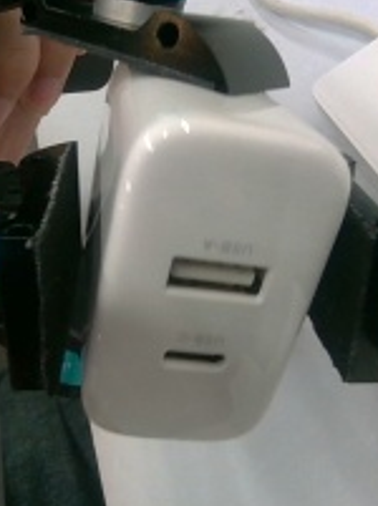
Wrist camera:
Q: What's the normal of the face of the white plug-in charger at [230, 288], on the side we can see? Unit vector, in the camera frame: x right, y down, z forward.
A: x=0.13, y=0.46, z=-0.88
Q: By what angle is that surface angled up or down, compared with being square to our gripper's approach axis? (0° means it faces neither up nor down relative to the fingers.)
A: 6° down.
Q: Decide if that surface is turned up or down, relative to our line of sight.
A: Down.
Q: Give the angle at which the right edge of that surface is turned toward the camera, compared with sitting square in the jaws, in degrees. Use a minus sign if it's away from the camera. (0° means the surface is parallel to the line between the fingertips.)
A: -3
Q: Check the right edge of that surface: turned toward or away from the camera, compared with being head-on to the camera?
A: Away.
